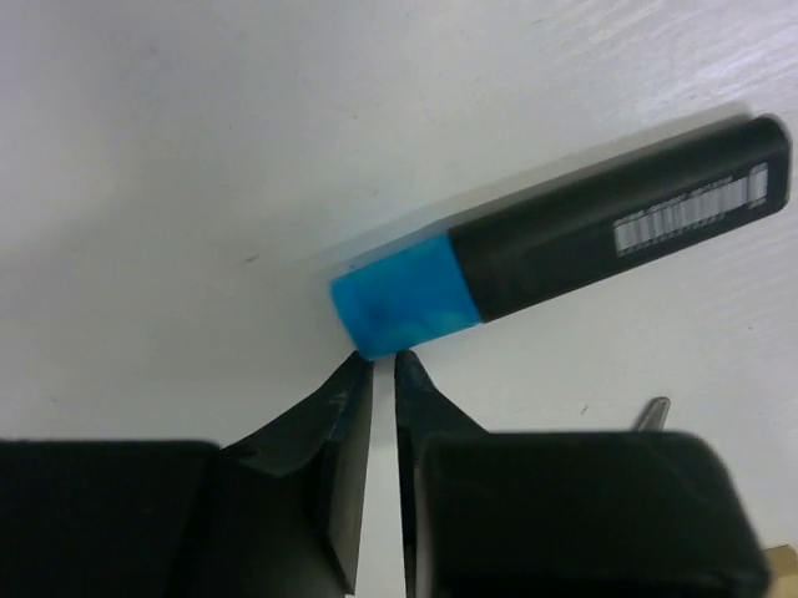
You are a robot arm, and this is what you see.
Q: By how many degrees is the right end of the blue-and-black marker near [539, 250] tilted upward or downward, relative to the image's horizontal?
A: Up by 21 deg
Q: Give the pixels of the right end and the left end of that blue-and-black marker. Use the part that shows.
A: [794, 153] and [342, 324]
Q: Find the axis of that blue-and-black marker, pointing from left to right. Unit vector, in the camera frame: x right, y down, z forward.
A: (0.91, -0.35, -0.21)
